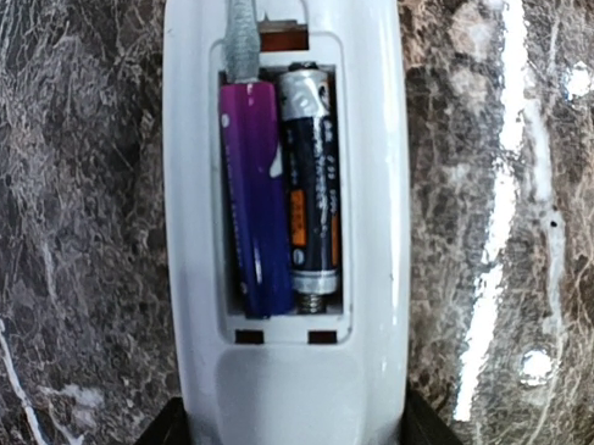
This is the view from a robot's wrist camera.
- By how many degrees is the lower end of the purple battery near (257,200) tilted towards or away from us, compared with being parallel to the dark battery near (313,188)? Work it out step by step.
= Ends: lower (268,316); upper (247,83)
Axis, upper to lower (right, down, forward): x=0.08, y=0.99, z=0.13
Other ends: lower (317,312); upper (307,63)
Other axis, upper to lower: x=0.04, y=0.99, z=0.10
Result: Away by 1°.
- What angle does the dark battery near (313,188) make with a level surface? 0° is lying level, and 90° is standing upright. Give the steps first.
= Ends: upper (307,63); lower (317,312)
Axis, lower to upper (right, down, forward): x=-0.04, y=-0.99, z=-0.10
Up: x=-0.15, y=0.14, z=-0.98
Result: 2°.
